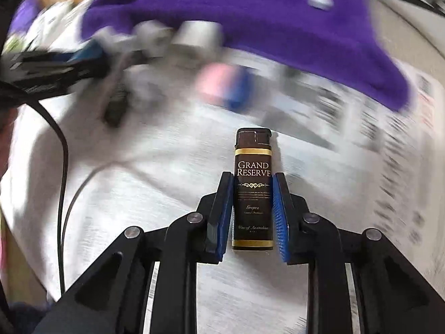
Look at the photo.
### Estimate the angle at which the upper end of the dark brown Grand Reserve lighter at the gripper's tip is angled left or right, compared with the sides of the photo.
1° right

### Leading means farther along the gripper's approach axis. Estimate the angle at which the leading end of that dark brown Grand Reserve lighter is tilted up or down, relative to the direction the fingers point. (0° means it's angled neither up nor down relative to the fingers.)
50° up

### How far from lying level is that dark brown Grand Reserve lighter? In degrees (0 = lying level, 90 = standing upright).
0°

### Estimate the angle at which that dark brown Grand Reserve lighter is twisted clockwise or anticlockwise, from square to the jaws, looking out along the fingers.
1° clockwise

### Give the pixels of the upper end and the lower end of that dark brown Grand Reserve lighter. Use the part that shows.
column 253, row 127 and column 251, row 250

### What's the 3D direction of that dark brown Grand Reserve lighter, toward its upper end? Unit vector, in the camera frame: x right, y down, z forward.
x=0.06, y=-0.97, z=0.23

